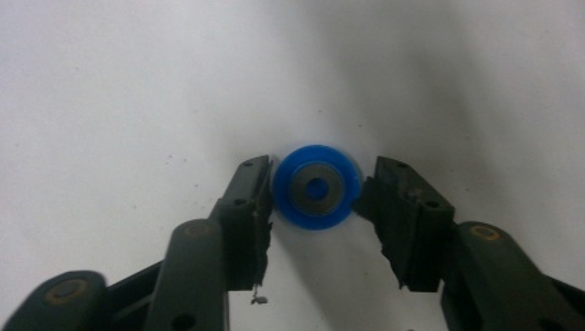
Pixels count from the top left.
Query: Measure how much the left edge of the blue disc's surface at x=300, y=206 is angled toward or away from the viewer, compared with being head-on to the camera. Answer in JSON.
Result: {"direction": "toward", "degrees": 2}
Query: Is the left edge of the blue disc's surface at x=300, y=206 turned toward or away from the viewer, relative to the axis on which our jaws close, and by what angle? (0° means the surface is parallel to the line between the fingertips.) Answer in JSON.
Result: {"direction": "none", "degrees": 0}
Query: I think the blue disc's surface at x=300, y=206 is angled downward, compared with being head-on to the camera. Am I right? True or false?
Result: True
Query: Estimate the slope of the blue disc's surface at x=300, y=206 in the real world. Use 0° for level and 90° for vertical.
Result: 1 degree
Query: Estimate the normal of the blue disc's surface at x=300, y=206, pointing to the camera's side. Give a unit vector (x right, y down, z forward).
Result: (0.01, 0.13, -0.99)
